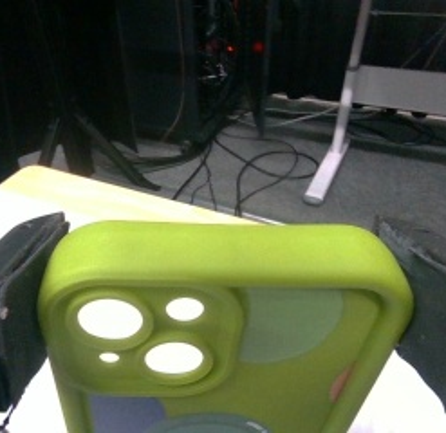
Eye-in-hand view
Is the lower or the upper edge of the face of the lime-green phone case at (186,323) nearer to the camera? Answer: Upper
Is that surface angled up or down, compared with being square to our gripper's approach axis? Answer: Down
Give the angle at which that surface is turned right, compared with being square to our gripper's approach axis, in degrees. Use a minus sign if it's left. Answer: 2
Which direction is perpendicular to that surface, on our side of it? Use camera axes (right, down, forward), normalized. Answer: (0.13, 0.52, -0.84)
